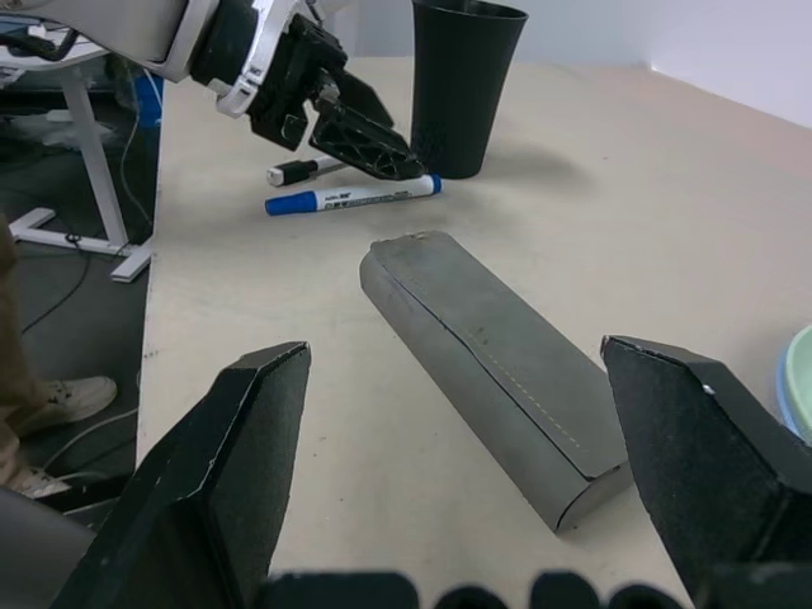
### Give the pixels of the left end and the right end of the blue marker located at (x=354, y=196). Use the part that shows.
(x=265, y=207) and (x=441, y=185)

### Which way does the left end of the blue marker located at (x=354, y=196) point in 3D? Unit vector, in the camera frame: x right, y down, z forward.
[-0.84, 0.22, -0.49]

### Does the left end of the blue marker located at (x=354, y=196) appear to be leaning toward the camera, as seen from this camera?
yes

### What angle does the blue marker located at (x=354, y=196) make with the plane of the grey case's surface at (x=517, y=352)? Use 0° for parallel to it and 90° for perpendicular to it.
0°

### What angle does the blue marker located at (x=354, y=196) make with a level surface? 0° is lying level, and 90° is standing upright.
2°

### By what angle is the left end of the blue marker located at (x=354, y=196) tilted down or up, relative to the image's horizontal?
7° down

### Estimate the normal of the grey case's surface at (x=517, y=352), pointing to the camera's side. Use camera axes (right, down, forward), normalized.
[0.13, -0.81, -0.57]

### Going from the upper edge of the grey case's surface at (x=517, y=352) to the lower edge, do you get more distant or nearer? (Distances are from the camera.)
nearer

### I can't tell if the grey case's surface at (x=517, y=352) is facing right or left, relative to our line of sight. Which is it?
right

